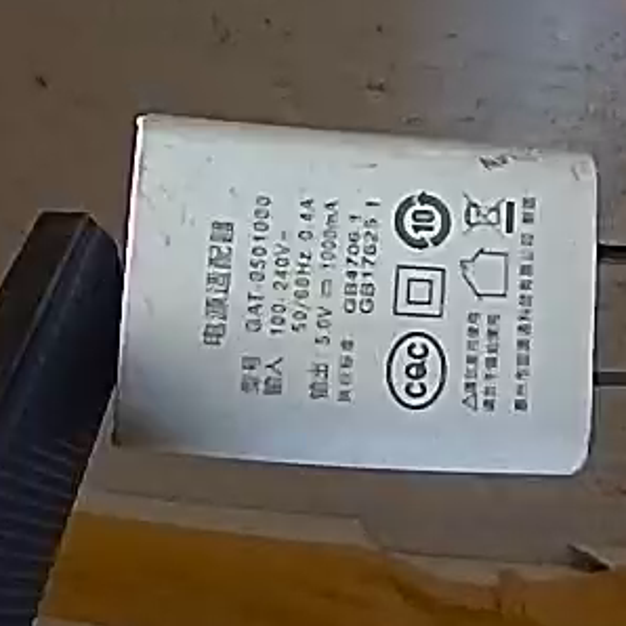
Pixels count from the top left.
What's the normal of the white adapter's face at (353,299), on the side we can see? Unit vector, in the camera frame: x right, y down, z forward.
[0.08, 0.03, -1.00]
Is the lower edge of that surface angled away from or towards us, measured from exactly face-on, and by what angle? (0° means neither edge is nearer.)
1° away.
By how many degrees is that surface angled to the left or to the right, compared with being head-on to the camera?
6° right.
